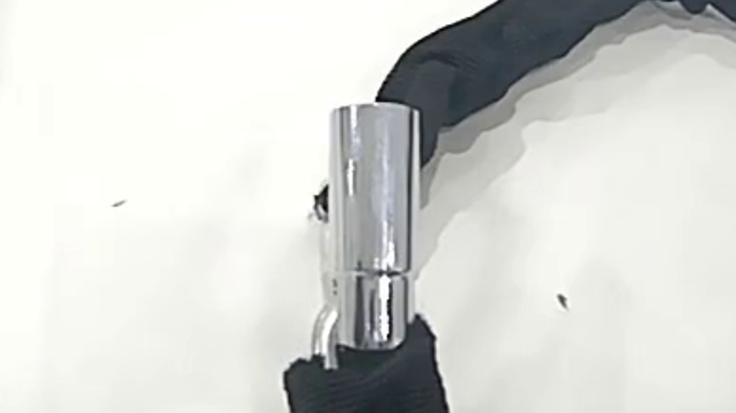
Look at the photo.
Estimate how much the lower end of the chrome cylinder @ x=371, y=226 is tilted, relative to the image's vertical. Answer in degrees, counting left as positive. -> 1
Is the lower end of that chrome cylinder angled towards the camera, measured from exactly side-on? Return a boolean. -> True
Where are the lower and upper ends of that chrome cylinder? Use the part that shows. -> x=368, y=348 and x=374, y=104
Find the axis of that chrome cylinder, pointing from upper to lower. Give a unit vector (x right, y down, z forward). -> x=-0.02, y=0.98, z=-0.18
